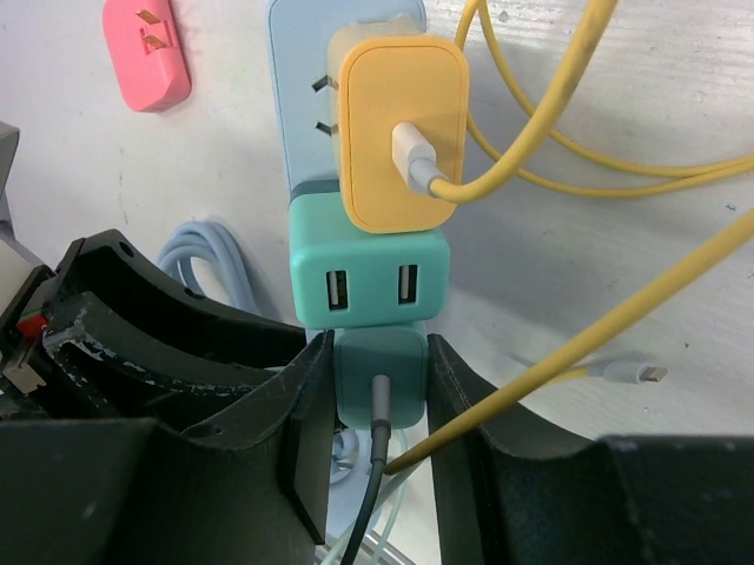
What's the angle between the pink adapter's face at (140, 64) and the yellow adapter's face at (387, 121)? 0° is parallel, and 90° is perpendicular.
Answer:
36°
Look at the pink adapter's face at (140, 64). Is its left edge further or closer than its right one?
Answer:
further
